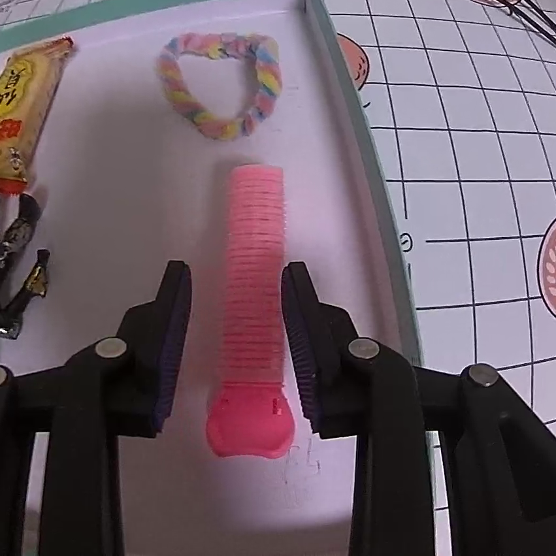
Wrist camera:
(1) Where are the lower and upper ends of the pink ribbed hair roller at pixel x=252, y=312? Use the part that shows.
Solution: x=245, y=458 and x=257, y=164
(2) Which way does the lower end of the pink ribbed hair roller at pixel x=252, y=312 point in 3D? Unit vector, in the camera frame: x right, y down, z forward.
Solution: [0.00, 0.95, -0.32]
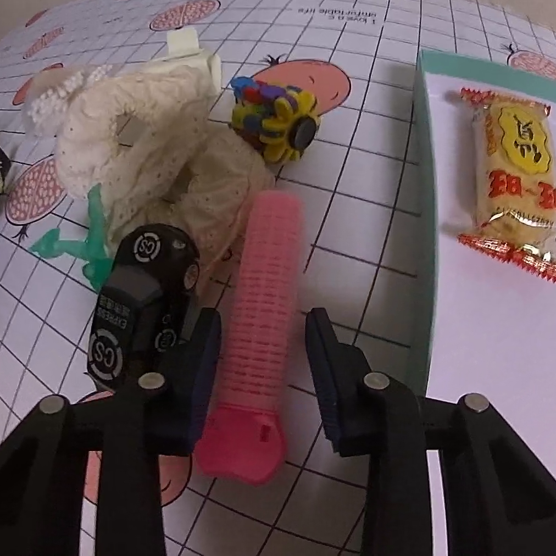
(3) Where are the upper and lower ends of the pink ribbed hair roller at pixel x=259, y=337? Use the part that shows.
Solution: x=281, y=190 and x=234, y=482
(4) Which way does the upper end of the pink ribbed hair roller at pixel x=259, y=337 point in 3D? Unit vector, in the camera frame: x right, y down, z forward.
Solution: [0.14, -0.95, 0.27]
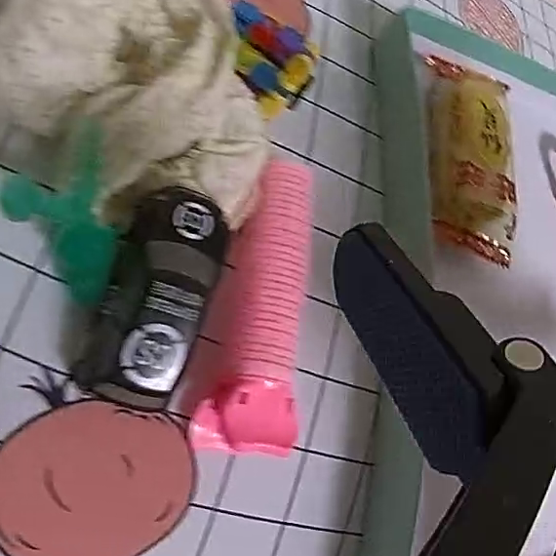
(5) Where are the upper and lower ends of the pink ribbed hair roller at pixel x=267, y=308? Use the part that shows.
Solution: x=282, y=160 and x=242, y=453
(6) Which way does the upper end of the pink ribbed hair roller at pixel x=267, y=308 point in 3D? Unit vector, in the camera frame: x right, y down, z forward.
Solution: [0.09, -0.94, 0.34]
